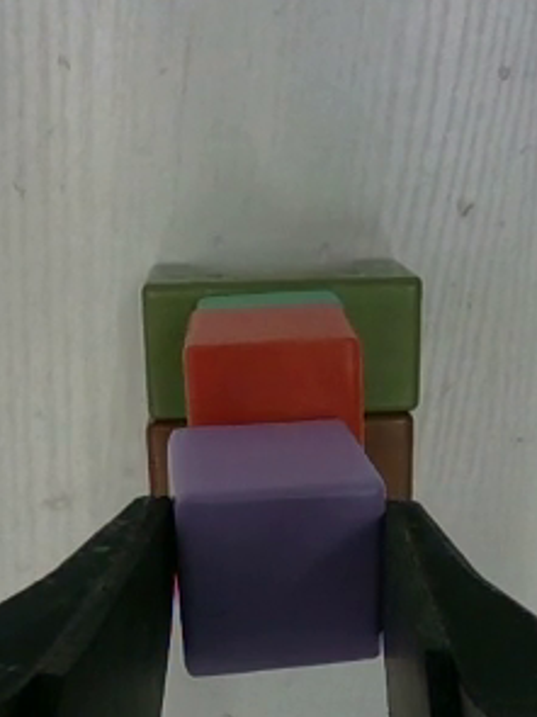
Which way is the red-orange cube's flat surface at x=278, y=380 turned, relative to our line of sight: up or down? down
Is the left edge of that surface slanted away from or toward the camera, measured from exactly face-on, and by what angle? 3 degrees toward the camera
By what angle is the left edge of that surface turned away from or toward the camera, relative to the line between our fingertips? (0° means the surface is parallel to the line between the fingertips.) 4 degrees toward the camera
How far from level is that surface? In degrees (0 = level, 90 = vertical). 4 degrees
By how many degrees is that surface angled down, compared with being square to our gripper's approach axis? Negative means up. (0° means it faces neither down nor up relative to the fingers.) -27
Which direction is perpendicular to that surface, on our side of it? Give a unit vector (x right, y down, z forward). (0.03, 0.30, -0.95)
